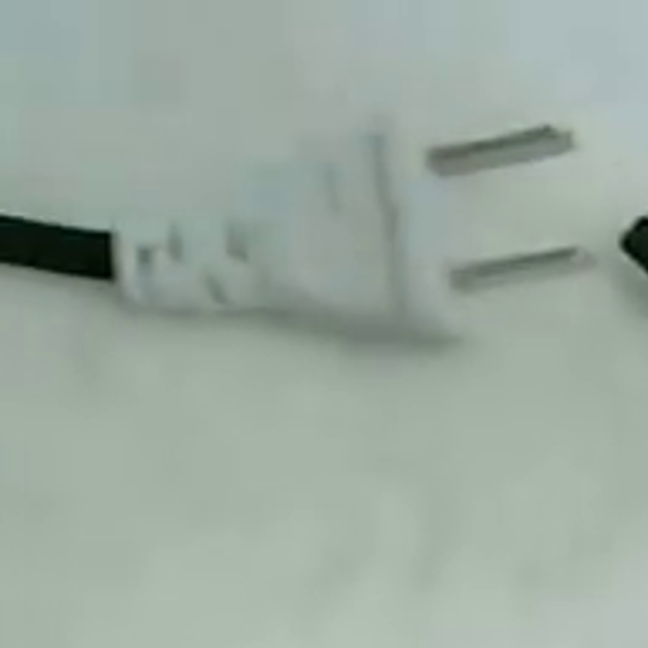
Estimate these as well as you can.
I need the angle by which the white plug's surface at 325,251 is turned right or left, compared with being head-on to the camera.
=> left by 13°
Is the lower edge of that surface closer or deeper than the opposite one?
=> closer
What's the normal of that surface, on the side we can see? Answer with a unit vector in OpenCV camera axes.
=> (-0.23, -0.19, -0.96)
